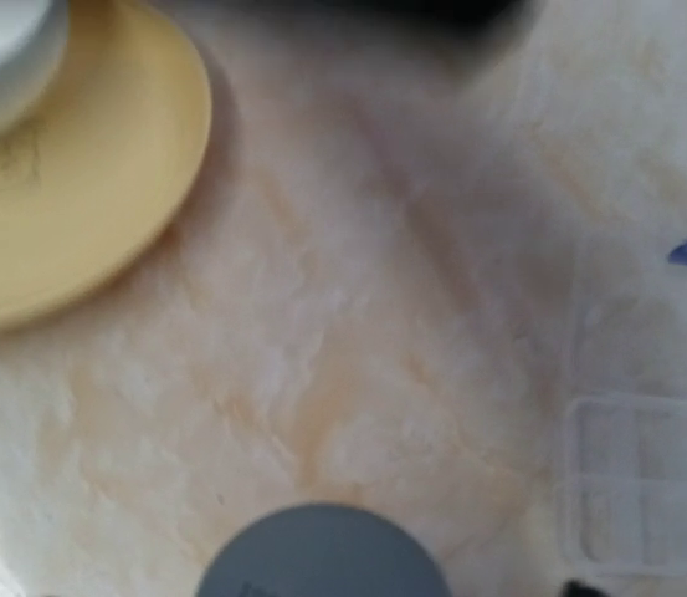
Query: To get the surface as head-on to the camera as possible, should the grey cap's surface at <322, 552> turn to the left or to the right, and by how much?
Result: turn it left by 4°
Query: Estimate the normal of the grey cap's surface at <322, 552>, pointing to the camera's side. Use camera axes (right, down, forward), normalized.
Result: (0.10, -0.43, -0.89)
